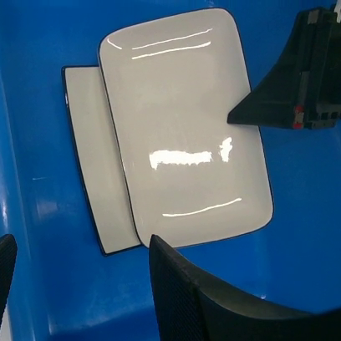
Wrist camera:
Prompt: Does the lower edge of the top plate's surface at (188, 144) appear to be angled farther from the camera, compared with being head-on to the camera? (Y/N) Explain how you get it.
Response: Normal (right, down, forward): (0.28, -0.09, -0.95)
Result: N

